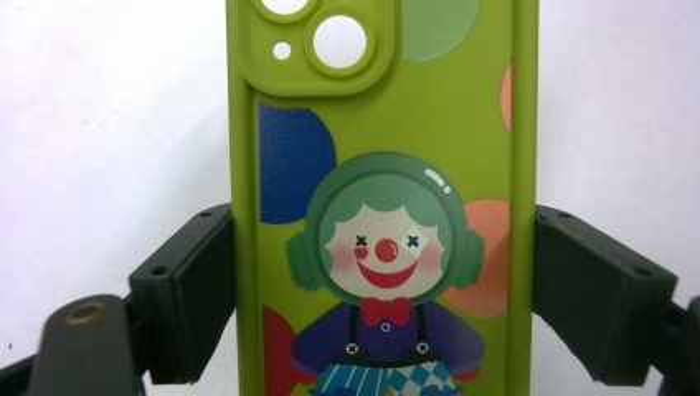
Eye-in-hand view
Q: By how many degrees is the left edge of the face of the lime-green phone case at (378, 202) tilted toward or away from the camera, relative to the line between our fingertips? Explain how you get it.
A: Normal (right, down, forward): [-0.02, 0.07, -1.00]
Line between the fingertips: [1.00, 0.00, 0.00]
Result: 1 degree away
